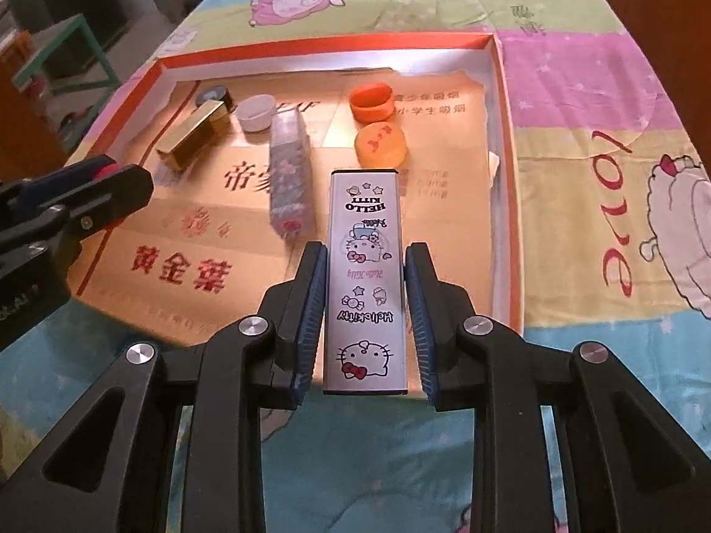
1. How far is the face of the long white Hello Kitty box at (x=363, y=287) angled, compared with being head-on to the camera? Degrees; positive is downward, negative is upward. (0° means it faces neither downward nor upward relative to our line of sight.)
-16
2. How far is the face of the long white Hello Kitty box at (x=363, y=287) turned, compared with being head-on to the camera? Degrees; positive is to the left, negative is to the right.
4
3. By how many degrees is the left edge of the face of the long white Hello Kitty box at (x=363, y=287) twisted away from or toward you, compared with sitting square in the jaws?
Away by 3 degrees.
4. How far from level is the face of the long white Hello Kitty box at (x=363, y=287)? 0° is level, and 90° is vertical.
8 degrees.
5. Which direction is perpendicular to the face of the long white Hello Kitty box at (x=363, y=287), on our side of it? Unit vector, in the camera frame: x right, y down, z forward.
[-0.09, -0.33, -0.94]
